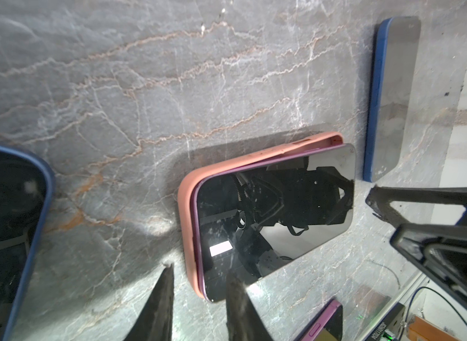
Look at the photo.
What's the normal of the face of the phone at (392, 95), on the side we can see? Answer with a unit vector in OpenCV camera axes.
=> (0.61, 0.22, -0.76)
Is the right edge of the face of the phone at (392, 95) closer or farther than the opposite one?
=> Farther.
